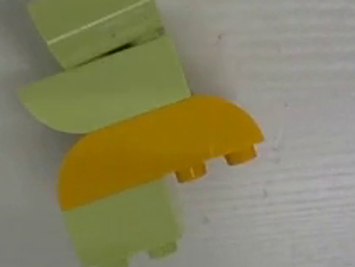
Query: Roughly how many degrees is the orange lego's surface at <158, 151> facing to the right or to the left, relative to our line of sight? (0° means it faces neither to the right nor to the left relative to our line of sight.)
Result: To the left by 4 degrees
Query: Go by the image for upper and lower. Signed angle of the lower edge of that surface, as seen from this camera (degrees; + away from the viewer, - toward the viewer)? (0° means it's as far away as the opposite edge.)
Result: 5
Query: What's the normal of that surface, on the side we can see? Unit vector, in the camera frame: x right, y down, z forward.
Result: x=-0.04, y=0.06, z=-1.00
